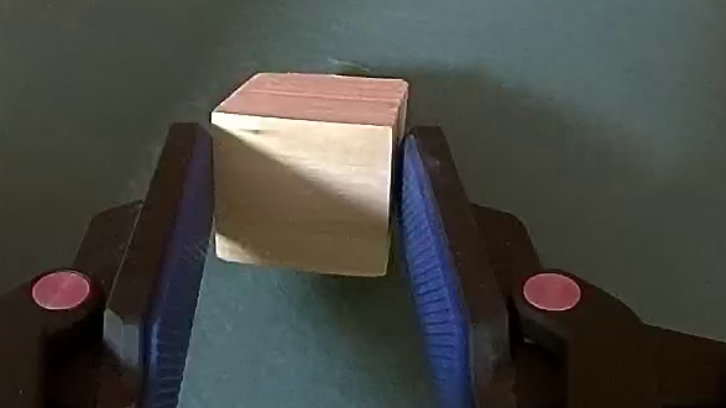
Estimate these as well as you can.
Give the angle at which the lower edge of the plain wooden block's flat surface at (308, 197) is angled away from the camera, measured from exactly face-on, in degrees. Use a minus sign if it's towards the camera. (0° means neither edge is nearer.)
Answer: 27
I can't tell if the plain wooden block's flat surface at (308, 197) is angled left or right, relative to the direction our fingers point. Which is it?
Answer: left
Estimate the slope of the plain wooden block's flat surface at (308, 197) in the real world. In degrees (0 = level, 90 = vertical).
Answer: 52°
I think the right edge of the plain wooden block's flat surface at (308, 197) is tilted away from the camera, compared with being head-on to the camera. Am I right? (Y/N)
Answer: N
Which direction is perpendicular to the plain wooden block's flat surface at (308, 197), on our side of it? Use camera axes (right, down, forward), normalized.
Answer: [-0.08, 0.46, -0.88]
